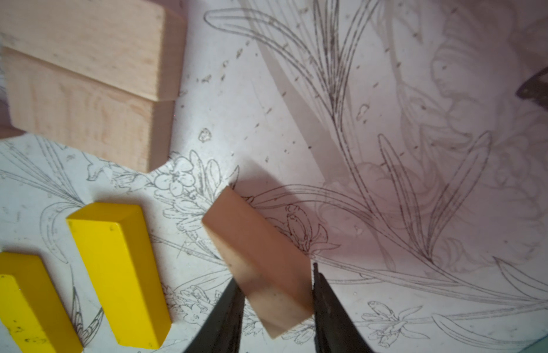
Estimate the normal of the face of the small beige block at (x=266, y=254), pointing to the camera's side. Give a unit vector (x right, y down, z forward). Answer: x=0.66, y=-0.66, z=-0.37
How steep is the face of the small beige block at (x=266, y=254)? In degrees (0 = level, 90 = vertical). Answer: 88°.
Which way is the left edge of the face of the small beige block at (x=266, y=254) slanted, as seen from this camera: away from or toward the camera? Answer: Toward.
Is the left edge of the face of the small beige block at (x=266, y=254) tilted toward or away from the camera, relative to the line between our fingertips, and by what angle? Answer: Toward by 41°.
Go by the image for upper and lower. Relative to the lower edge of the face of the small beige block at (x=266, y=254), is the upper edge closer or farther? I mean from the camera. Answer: Farther.
